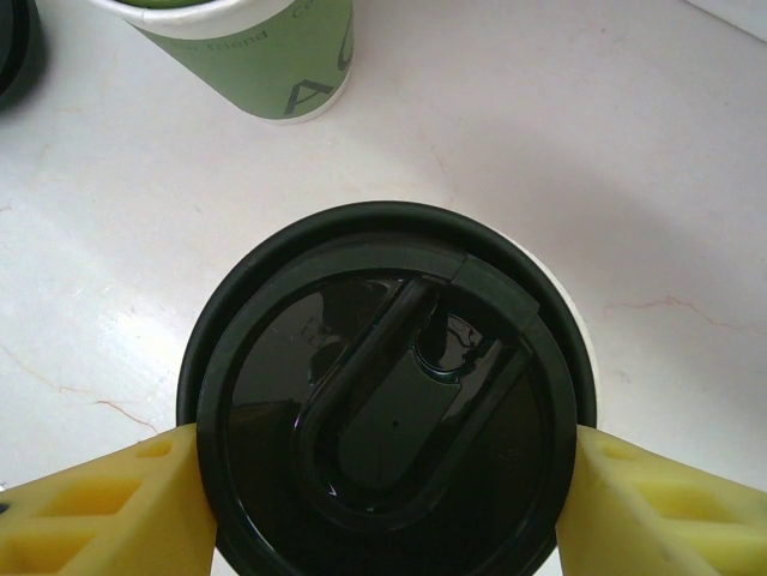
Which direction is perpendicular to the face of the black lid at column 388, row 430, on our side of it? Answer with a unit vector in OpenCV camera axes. x=-0.01, y=0.00, z=-1.00
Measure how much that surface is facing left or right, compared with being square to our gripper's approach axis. 0°
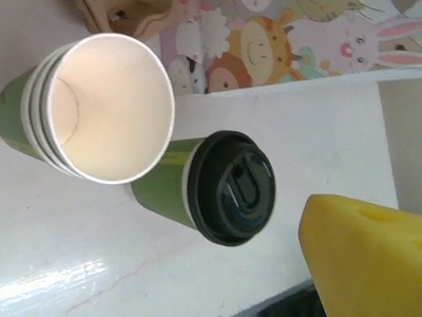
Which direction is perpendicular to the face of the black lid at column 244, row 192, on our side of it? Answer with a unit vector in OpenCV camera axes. x=0.72, y=0.06, z=-0.70
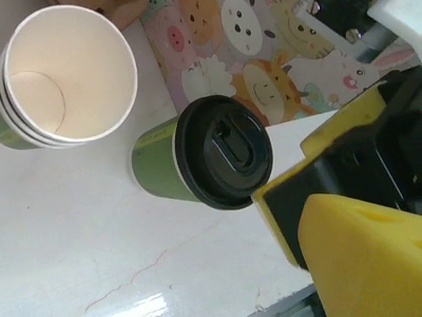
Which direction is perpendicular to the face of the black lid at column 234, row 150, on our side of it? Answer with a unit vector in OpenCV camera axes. x=0.65, y=-0.13, z=-0.75
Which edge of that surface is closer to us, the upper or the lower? lower
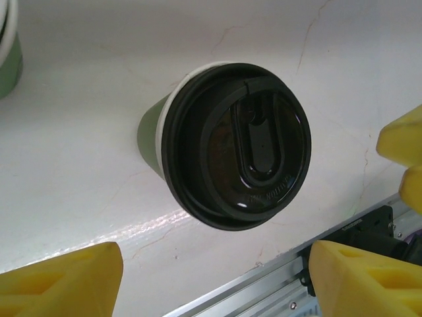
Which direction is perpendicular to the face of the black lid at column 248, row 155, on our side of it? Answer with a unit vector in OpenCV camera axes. x=0.49, y=0.10, z=-0.87
